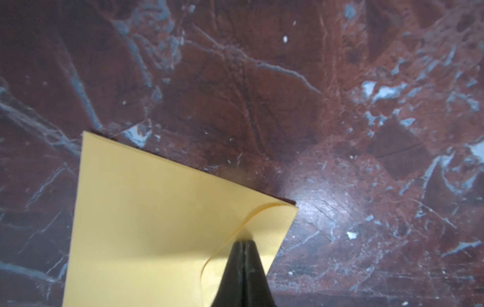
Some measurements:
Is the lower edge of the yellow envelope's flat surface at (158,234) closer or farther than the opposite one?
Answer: farther
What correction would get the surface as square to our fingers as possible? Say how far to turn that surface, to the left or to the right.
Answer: 0°
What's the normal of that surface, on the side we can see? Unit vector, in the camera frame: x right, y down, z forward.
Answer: (-0.01, 0.27, -0.96)
